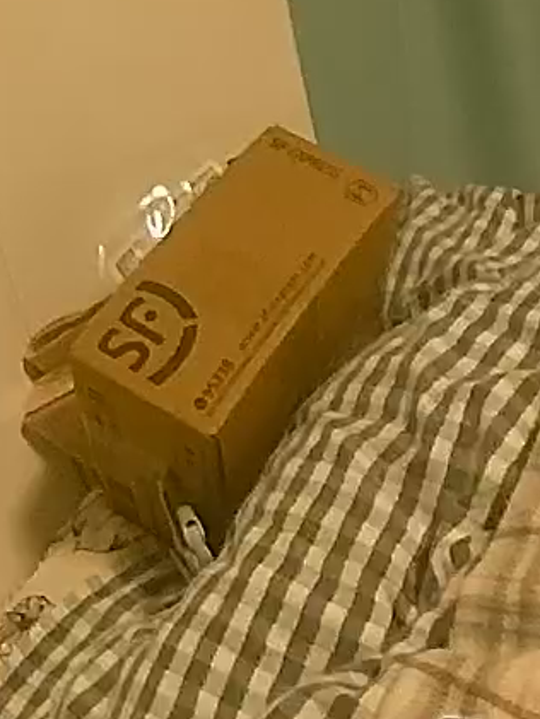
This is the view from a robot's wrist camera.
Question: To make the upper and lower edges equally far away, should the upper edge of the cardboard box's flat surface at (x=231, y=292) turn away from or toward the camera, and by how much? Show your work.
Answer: Normal (right, down, forward): x=0.00, y=-0.59, z=-0.81
Result: turn it 40 deg toward the camera

